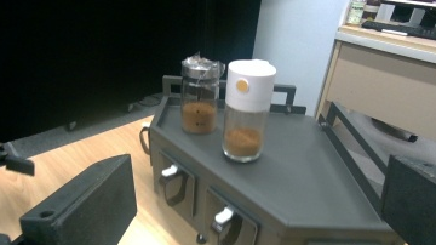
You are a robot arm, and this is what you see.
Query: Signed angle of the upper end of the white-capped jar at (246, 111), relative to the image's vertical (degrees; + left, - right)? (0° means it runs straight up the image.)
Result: -8
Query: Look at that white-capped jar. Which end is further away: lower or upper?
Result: lower
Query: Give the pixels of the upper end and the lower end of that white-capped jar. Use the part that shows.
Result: (253, 59) and (239, 161)
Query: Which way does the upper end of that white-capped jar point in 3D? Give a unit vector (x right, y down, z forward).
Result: (0.08, -0.89, -0.46)
